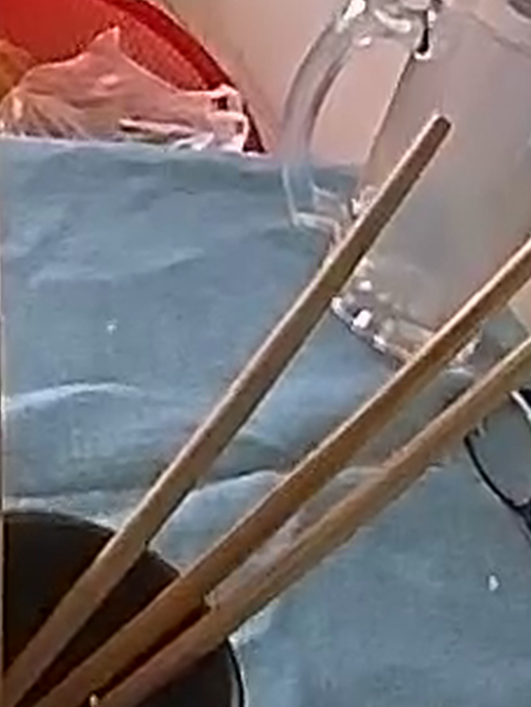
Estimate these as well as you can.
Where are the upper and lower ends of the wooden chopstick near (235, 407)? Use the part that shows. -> (440, 116) and (10, 687)
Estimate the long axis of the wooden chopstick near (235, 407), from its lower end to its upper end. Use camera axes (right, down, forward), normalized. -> (0.61, -0.79, 0.01)
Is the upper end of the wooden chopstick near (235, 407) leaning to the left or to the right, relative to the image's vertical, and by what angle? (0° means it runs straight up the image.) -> 37° to the right.
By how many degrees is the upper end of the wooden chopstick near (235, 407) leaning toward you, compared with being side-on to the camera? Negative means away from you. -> 2
